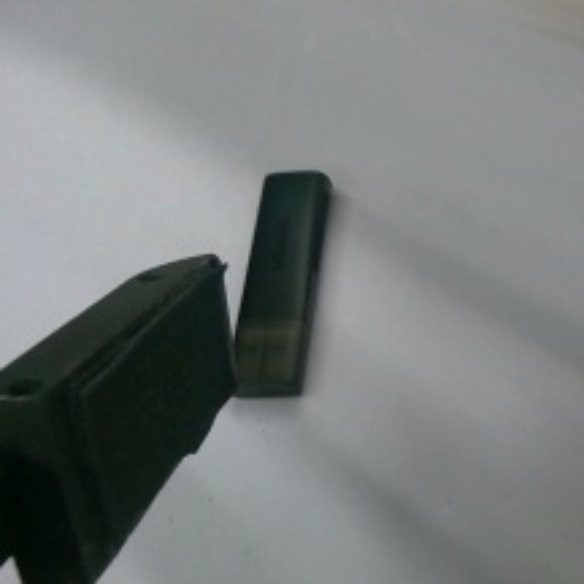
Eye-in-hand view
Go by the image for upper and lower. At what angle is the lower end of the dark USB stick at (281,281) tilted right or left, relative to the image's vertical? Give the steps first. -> Ends: lower (262,397); upper (300,168)
Result: 9 degrees left
